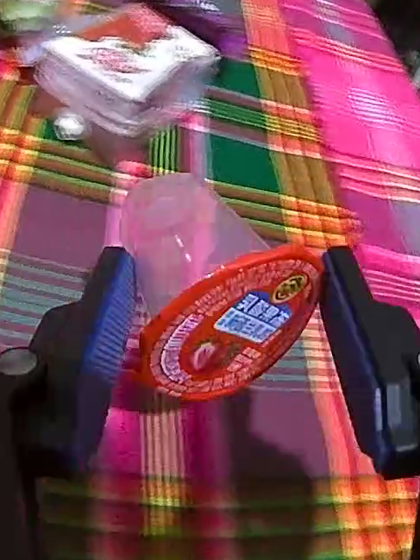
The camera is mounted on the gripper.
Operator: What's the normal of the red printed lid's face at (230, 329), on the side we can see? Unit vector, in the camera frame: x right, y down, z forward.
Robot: [0.43, 0.65, -0.63]
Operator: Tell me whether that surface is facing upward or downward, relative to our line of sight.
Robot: Downward
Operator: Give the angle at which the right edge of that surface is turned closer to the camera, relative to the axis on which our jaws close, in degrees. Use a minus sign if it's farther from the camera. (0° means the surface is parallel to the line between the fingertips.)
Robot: -26
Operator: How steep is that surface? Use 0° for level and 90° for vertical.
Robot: 74°
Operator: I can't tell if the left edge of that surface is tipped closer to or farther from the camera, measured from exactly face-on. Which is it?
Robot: Closer to the camera
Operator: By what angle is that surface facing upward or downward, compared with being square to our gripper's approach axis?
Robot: Downward by 14°
